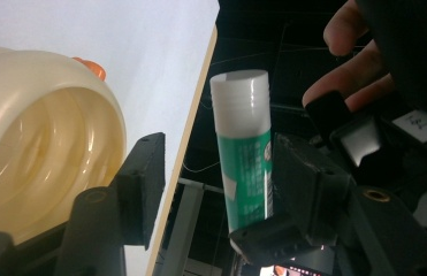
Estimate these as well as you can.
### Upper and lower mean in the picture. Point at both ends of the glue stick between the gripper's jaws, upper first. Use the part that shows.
(x=239, y=70) and (x=252, y=231)

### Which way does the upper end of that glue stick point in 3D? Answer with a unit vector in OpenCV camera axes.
[-0.11, -0.95, -0.28]

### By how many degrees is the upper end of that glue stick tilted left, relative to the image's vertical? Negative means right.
5

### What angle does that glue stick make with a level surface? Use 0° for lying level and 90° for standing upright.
12°

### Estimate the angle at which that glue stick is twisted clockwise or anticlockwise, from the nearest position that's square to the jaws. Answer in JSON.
{"direction": "anticlockwise", "degrees": 8}

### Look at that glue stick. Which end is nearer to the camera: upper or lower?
The upper end

